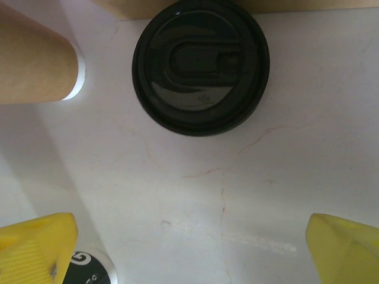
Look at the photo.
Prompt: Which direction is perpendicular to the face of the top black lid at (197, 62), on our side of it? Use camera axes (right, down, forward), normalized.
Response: x=-0.22, y=0.06, z=-0.97

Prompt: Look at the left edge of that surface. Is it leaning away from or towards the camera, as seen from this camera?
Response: Away from the camera.

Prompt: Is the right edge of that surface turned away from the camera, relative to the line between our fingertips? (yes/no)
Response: No.

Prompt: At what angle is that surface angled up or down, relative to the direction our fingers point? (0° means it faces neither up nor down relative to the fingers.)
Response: 23° up.

